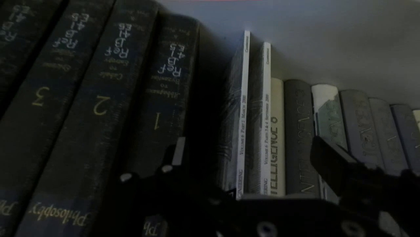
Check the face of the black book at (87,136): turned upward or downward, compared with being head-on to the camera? Upward
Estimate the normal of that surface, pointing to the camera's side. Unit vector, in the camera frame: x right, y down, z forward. [0.09, -0.42, -0.90]
